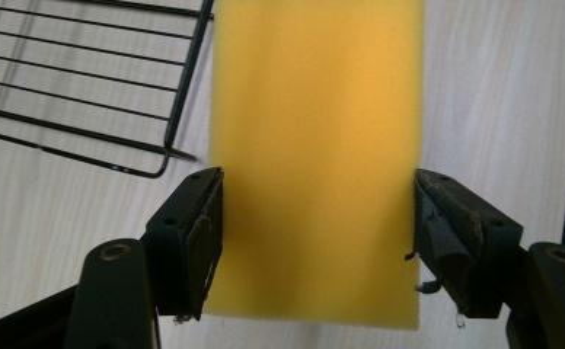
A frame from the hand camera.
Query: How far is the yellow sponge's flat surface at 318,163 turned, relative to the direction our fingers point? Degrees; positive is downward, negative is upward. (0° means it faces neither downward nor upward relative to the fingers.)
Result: -21
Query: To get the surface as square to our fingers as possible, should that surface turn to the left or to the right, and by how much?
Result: Turn it 4 deg to the right
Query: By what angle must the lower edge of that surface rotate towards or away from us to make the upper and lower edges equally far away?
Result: Turn it 5 deg away from us
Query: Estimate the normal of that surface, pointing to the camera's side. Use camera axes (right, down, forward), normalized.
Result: [-0.09, -0.06, -0.99]
